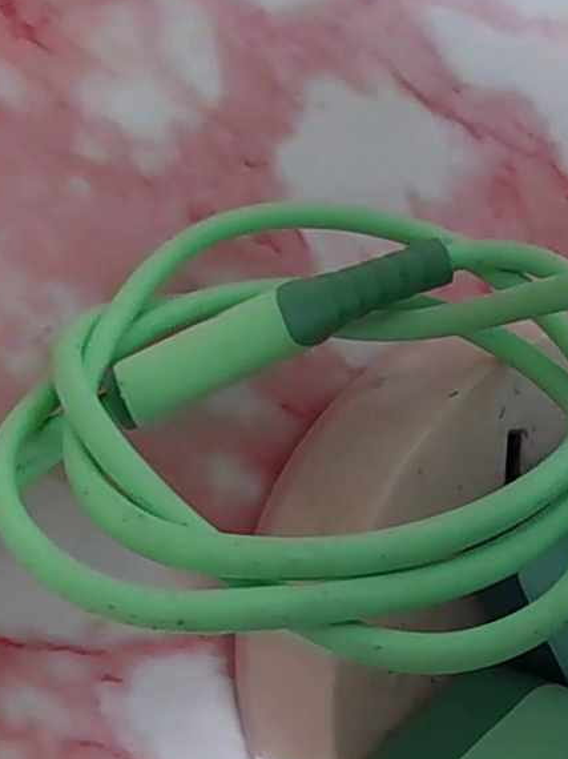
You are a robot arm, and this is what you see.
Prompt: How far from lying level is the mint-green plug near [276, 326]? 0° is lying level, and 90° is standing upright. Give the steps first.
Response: Ends: right [449, 253]; left [110, 408]
Axis, left to right (right, down, forward): x=0.92, y=-0.40, z=0.02
Up: x=0.41, y=-0.01, z=-0.91
Result: 21°

